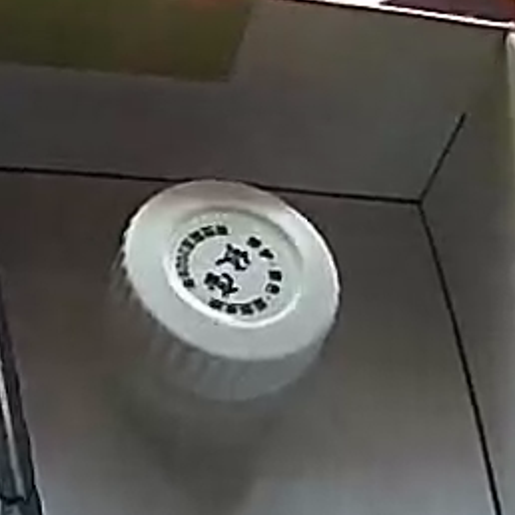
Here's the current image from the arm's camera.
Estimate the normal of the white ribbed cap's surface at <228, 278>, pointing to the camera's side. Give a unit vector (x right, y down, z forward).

[0.27, -0.60, -0.75]

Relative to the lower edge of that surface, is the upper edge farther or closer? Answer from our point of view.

farther

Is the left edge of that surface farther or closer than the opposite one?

closer

